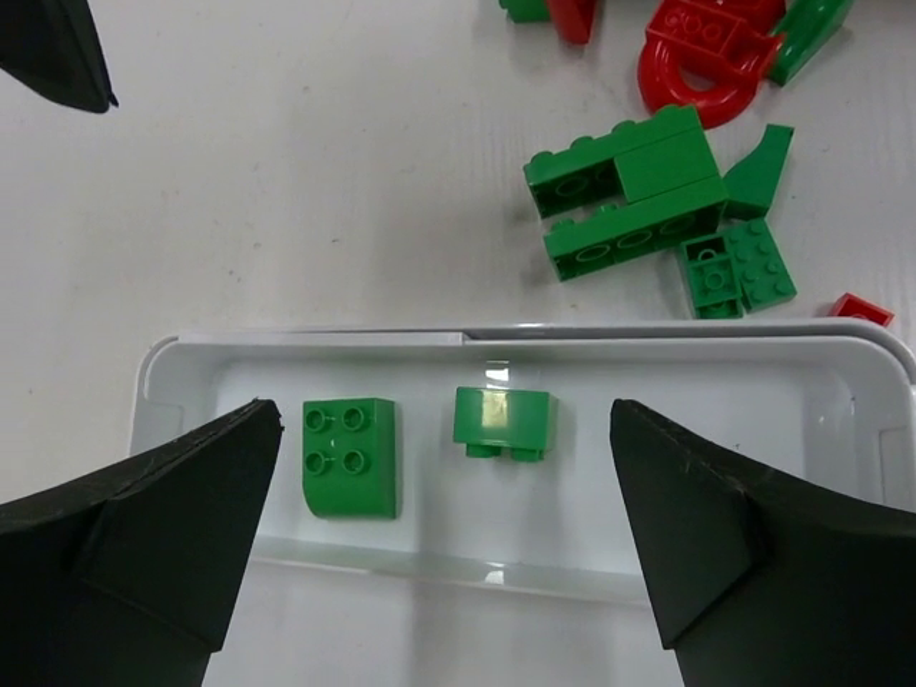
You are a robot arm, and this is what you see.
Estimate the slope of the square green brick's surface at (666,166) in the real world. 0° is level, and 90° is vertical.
1°
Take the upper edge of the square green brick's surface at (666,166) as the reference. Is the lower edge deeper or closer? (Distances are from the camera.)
Closer
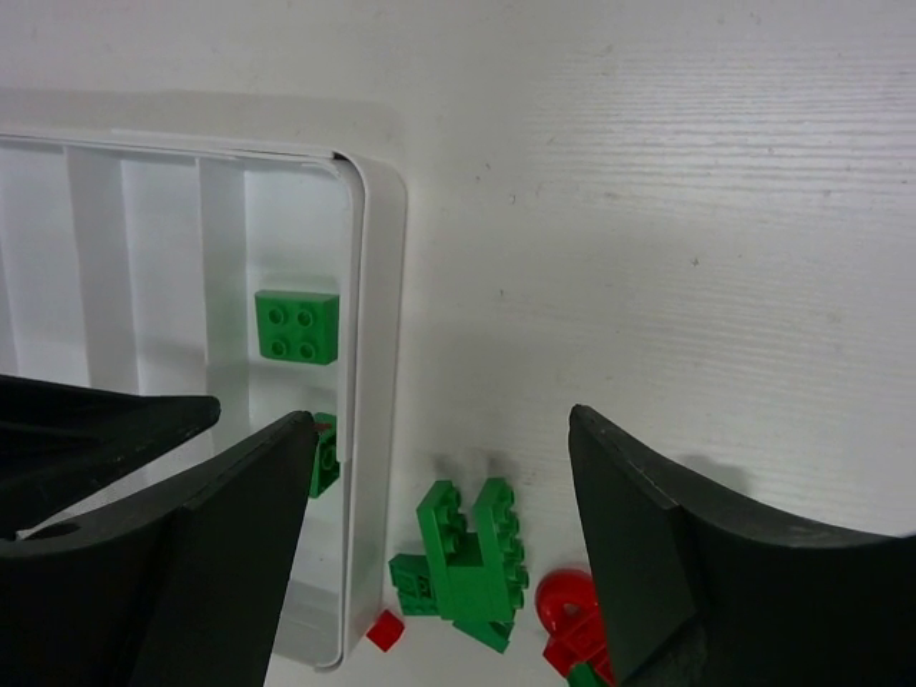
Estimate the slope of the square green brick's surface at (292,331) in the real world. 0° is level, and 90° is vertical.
1°
